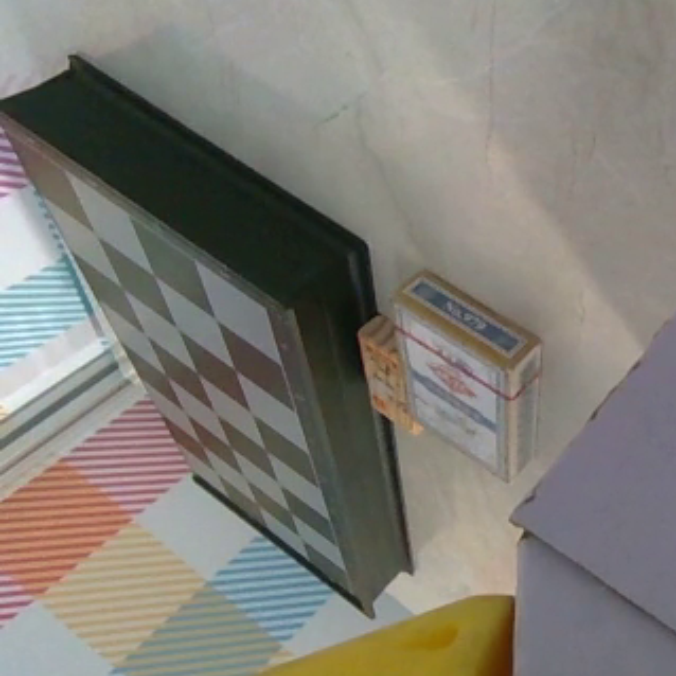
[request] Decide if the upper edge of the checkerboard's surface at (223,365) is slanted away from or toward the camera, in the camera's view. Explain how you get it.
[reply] Normal (right, down, forward): [-0.70, 0.62, -0.36]
Result: toward
